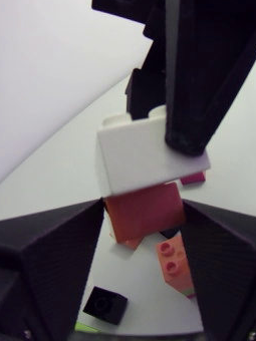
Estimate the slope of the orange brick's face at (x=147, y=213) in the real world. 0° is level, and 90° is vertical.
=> 62°
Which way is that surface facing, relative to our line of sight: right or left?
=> right
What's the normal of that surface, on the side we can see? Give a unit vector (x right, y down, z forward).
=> (0.13, 0.05, -0.99)
